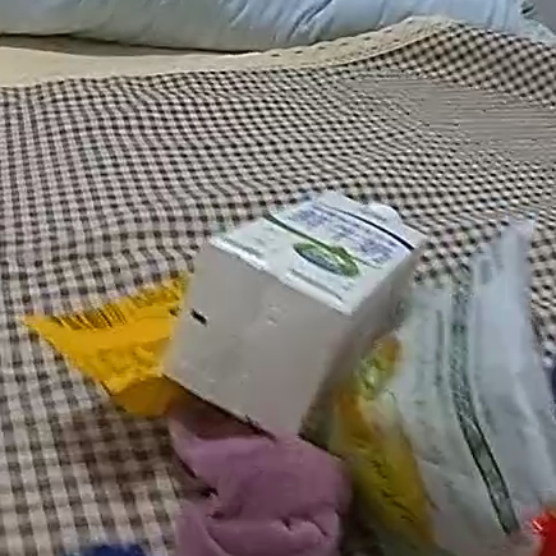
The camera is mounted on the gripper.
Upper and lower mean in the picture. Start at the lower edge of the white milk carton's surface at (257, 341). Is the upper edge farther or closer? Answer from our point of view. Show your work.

Normal (right, down, forward): (-0.36, 0.15, -0.92)
Result: closer

